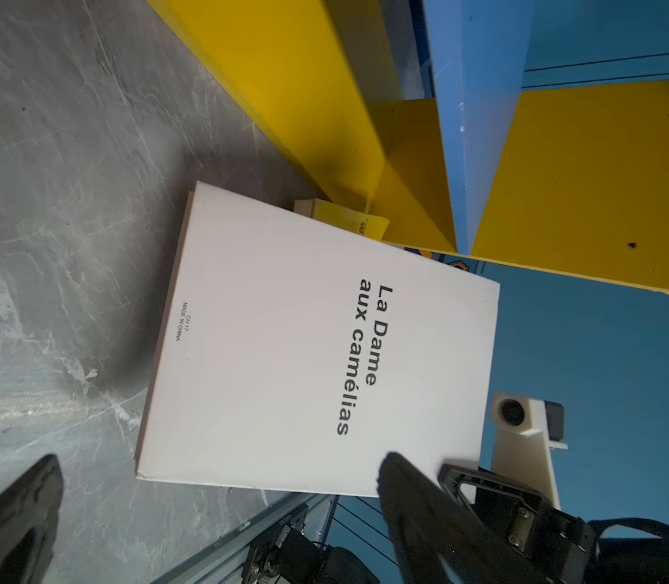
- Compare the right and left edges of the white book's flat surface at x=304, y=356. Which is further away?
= Right
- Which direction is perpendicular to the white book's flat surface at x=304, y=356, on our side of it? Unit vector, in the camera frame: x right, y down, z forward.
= x=0.63, y=0.04, z=-0.77
